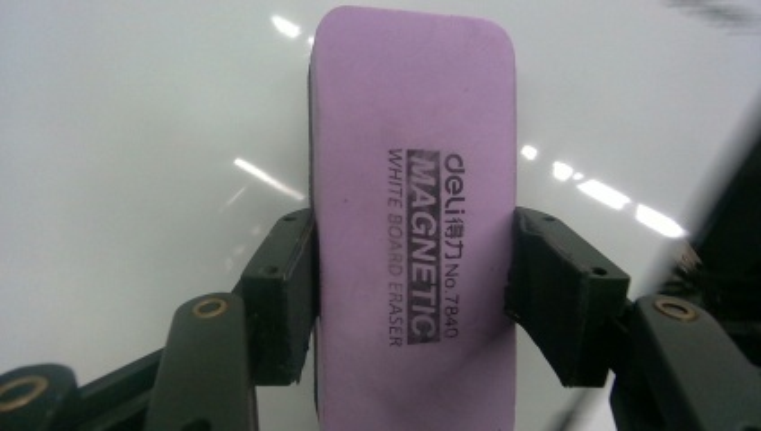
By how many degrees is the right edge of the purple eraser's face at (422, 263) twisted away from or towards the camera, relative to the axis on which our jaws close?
away by 8°
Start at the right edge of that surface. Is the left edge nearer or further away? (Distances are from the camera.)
nearer
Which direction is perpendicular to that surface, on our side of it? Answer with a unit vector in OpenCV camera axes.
x=0.14, y=0.06, z=-0.99
